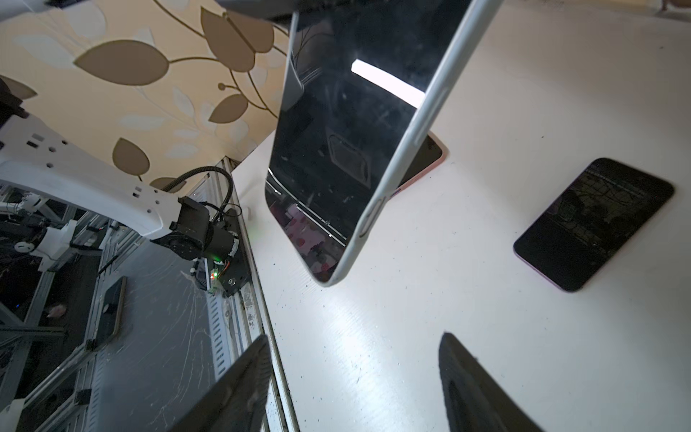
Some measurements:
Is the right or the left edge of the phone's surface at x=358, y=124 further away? the left edge
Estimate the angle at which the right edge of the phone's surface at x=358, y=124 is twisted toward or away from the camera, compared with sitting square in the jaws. 46° toward the camera
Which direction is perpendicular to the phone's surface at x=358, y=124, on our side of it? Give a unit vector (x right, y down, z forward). [-0.74, 0.18, -0.65]
